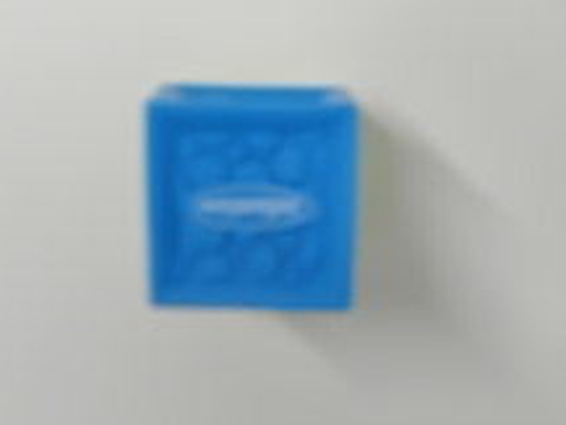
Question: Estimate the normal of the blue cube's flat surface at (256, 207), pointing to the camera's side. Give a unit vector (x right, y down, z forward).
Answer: (0.03, 0.20, -0.98)

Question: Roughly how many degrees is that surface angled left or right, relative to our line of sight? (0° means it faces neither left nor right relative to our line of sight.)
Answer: 0°

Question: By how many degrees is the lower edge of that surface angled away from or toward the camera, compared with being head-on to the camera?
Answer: Away from the camera by 11°

